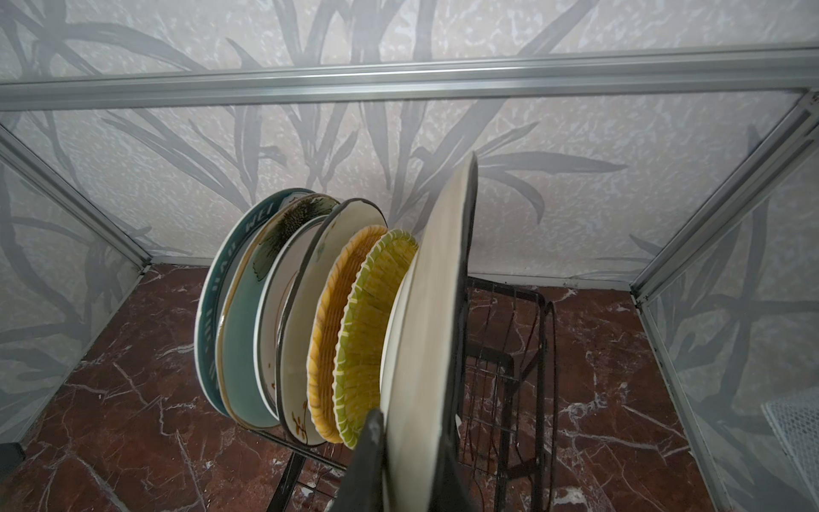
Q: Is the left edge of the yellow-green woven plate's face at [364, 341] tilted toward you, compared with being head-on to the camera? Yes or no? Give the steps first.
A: Normal (right, down, forward): (0.90, 0.07, -0.44)
Result: Yes
